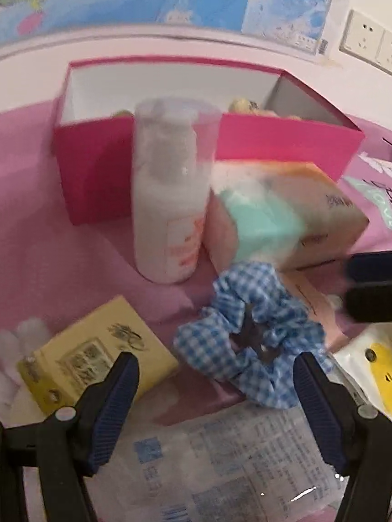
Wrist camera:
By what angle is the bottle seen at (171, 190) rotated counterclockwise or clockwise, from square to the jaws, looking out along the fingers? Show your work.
Ends: lower (163, 283); upper (184, 98)
Axis, upper to lower (right, down, forward): x=-0.13, y=0.80, z=0.59
Fingers: x=0.05, y=-0.18, z=0.98
Result: CW by 10 deg
